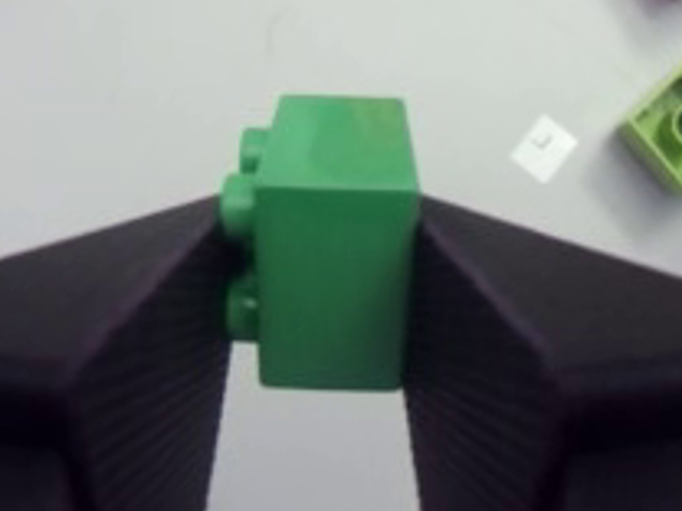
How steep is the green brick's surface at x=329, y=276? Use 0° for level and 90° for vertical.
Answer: 27 degrees
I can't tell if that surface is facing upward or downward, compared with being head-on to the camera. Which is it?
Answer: down
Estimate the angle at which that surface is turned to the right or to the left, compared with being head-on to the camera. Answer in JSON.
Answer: {"direction": "left", "degrees": 1}
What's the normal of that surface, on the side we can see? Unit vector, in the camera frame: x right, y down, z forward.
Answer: (-0.01, 0.49, -0.87)
